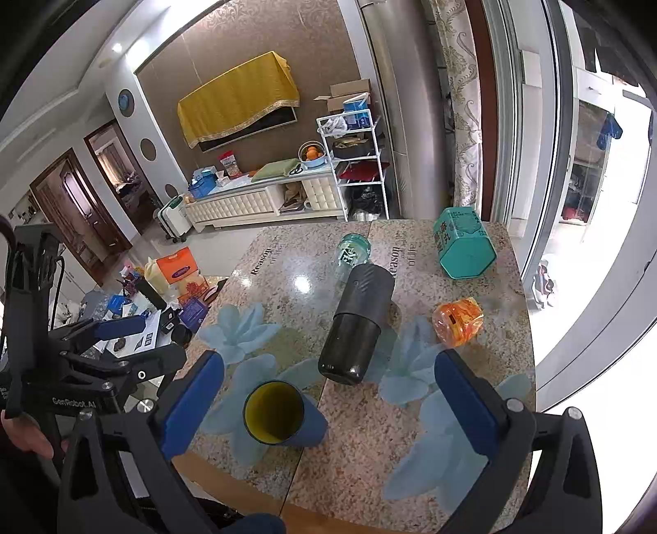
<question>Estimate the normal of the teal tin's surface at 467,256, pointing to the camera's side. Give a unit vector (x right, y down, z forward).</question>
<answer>(-0.12, 0.71, -0.69)</answer>
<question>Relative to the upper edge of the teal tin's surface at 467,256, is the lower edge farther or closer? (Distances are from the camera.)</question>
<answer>farther</answer>
